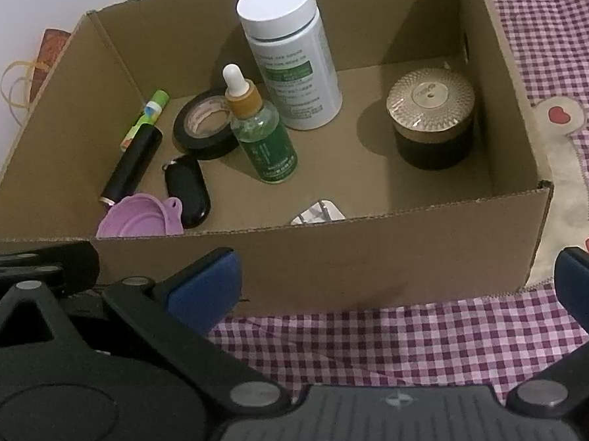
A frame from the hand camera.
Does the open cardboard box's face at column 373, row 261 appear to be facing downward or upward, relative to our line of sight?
Downward
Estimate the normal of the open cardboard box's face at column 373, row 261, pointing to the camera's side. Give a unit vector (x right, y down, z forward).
[-0.04, 0.87, -0.49]
